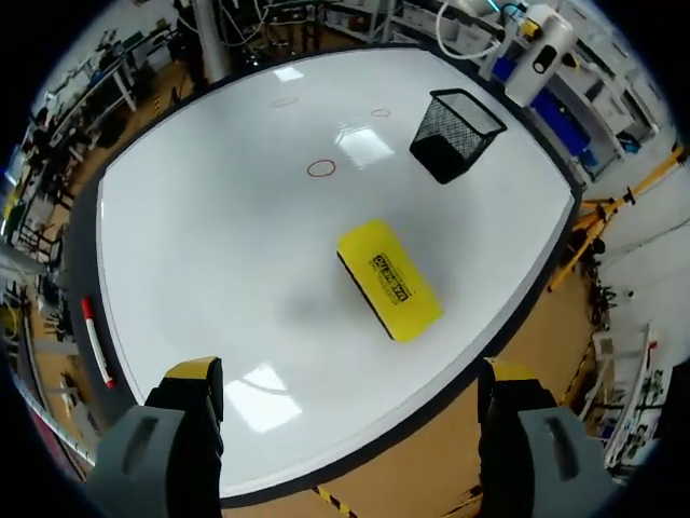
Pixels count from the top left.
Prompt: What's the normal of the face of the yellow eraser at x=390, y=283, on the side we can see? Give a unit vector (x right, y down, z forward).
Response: (0.05, -0.28, -0.96)

